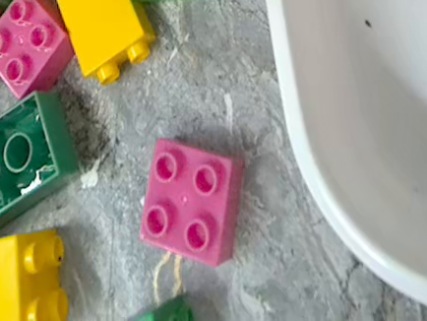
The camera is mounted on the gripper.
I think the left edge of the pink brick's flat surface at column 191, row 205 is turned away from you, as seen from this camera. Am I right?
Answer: Yes.
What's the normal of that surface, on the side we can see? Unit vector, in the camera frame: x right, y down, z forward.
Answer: (-0.30, 0.00, -0.95)
